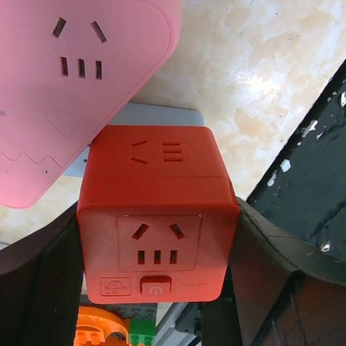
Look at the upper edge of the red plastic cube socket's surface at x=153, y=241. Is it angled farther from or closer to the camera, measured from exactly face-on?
Closer.

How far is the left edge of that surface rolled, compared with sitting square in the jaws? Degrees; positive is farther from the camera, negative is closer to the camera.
-4

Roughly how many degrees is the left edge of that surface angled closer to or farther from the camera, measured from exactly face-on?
4 degrees closer.

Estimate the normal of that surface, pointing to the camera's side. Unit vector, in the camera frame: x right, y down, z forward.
[0.10, 0.50, -0.86]

